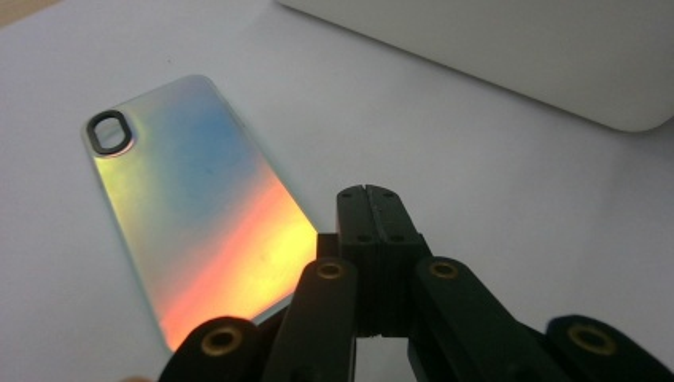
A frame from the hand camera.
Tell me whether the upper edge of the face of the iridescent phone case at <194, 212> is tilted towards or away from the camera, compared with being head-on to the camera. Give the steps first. Normal (right, down, forward): [0.01, -0.54, -0.84]
Result: away
